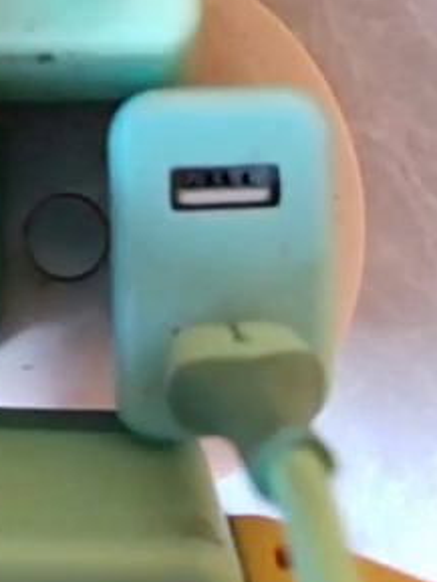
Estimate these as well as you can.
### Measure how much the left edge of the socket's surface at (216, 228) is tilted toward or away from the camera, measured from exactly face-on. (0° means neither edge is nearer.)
Toward the camera by 6°.

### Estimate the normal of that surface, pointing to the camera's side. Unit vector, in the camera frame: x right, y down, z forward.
(0.10, 0.12, -0.99)

